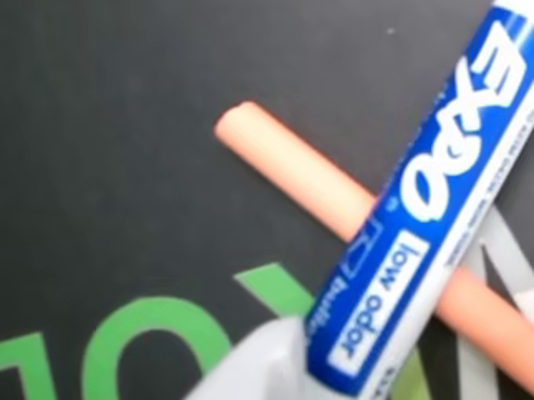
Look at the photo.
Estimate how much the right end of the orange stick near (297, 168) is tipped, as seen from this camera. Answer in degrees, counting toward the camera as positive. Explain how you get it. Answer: Ends: right (365, 222); left (225, 110)
Axis, left to right (right, down, forward): (0.71, 0.63, -0.31)
Result: 18
